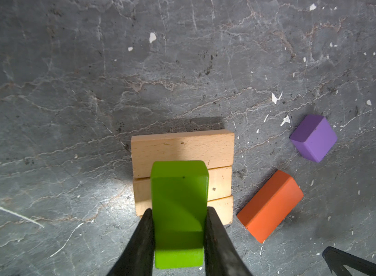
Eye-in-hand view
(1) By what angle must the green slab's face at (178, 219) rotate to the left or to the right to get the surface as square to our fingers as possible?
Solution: turn it to the left by 2 deg
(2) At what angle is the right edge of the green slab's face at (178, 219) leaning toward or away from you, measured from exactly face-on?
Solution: away from me by 3 deg
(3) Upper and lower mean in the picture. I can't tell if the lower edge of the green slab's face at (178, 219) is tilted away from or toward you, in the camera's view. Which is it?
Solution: away from me
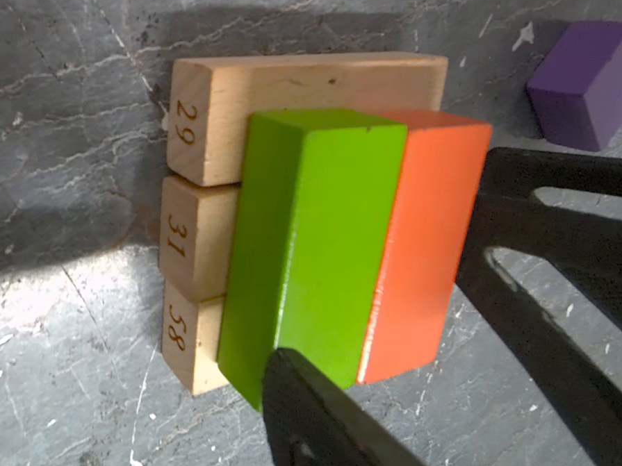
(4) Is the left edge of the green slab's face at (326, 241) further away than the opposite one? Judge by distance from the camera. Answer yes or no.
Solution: no
